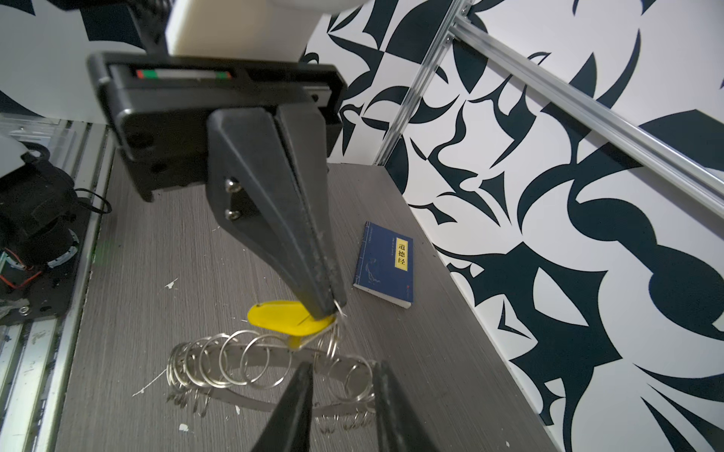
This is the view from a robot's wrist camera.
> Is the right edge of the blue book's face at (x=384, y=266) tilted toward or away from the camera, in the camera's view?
Away
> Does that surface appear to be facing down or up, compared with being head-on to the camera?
Up
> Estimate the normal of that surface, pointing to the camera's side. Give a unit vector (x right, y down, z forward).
(0.31, -0.67, -0.67)
